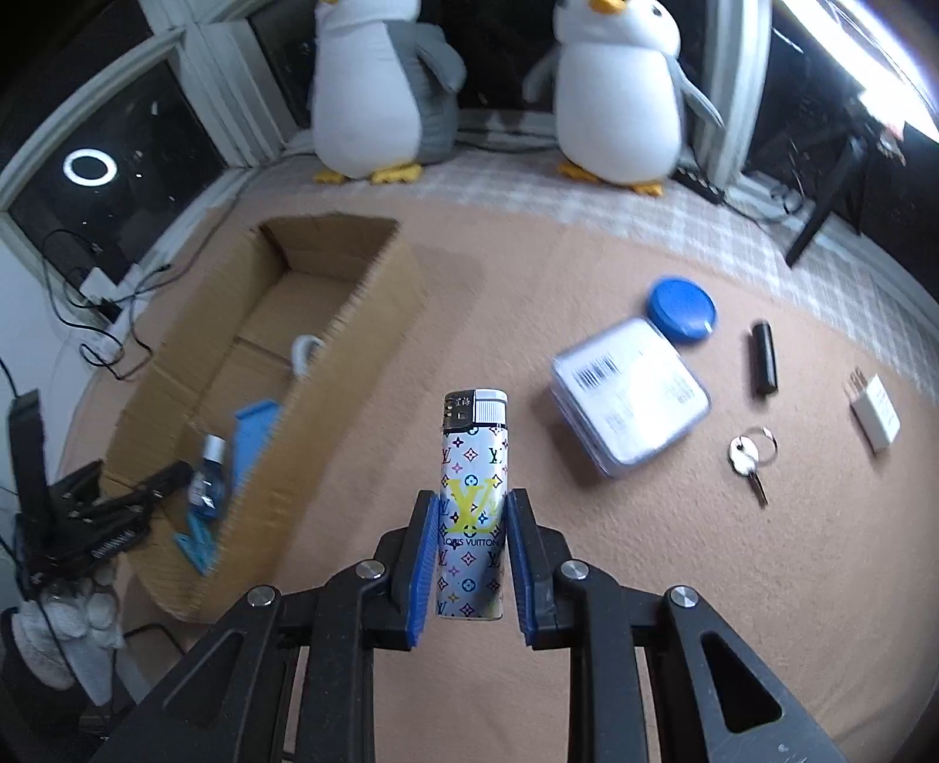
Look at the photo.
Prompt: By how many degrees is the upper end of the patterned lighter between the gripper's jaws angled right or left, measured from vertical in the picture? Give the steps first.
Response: Ends: upper <470, 388>; lower <469, 619>
Result: 0°

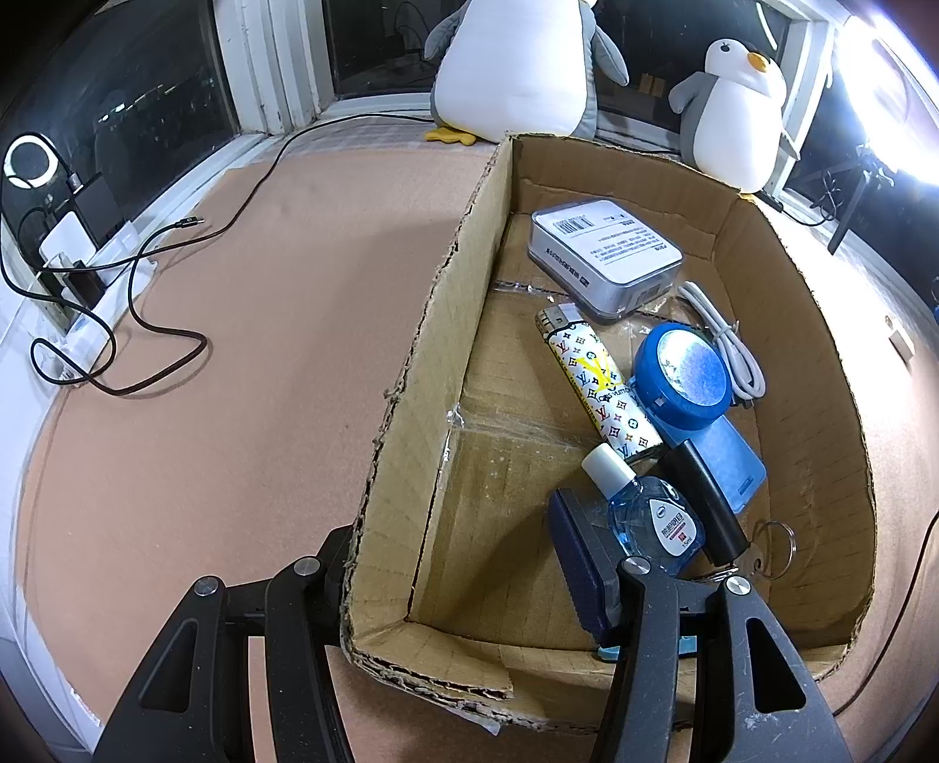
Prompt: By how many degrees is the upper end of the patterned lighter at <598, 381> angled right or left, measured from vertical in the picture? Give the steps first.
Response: Ends: upper <548, 305>; lower <642, 460>
Result: 31° left

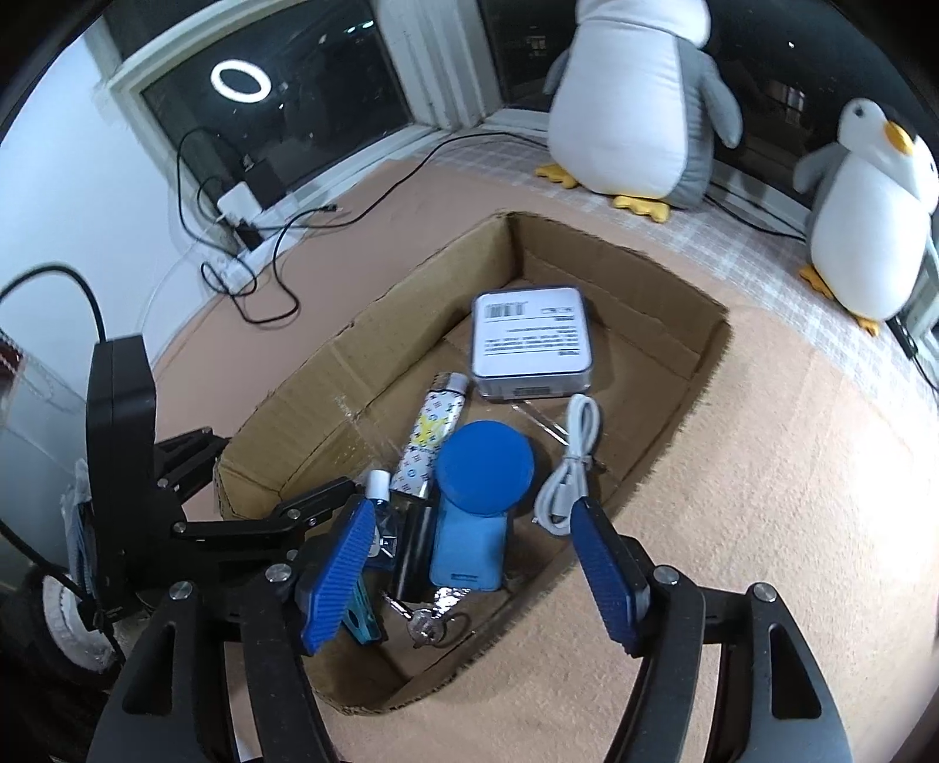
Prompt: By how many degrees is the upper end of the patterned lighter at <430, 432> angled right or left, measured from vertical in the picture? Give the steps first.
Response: Ends: upper <458, 372>; lower <402, 493>
Result: 25° right

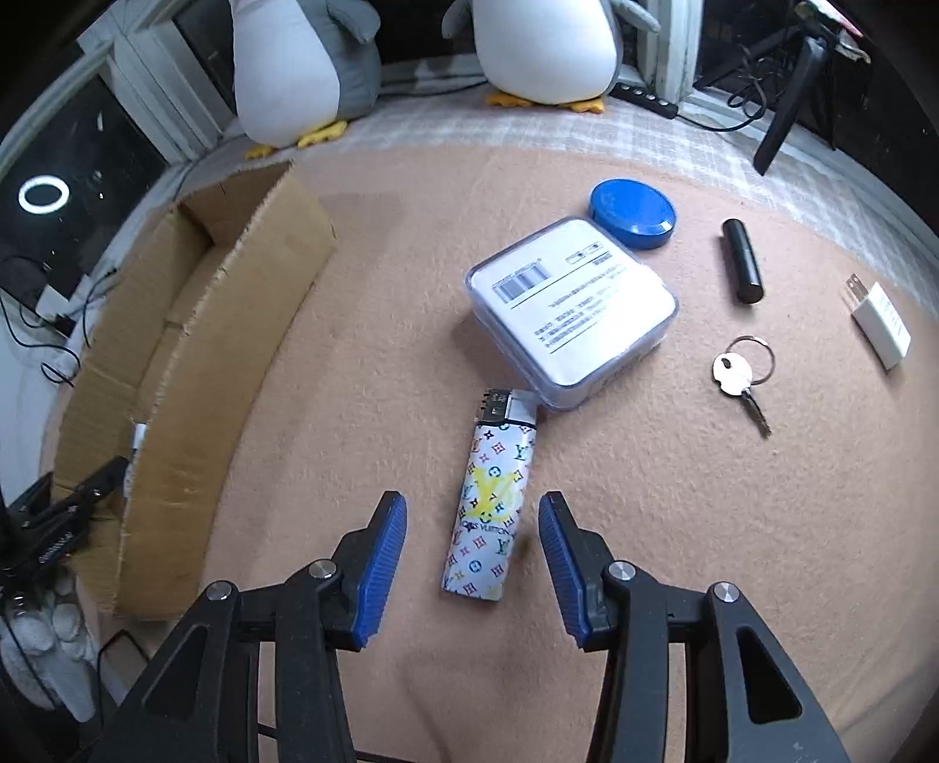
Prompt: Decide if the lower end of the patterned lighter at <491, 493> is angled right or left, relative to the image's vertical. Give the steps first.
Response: Ends: lower <472, 598>; upper <508, 388>
Result: Left

